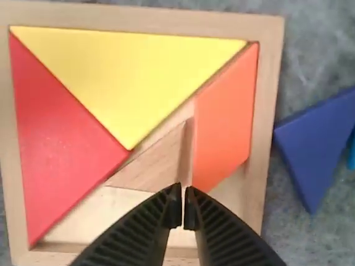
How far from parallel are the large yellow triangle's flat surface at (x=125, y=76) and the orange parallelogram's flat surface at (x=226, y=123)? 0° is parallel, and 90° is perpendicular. 2 deg
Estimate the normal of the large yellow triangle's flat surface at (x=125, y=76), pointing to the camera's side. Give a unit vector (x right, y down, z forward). x=-0.05, y=0.18, z=-0.98
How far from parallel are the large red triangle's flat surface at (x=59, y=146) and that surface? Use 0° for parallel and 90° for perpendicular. 1 deg
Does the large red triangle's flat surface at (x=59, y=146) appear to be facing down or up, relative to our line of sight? down
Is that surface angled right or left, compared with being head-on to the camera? left
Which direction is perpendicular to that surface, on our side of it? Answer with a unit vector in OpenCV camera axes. x=-0.07, y=0.19, z=-0.98
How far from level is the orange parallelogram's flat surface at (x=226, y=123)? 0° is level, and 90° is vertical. 1 deg
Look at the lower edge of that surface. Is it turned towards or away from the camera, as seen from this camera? away
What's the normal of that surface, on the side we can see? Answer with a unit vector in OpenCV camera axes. x=-0.05, y=0.21, z=-0.98
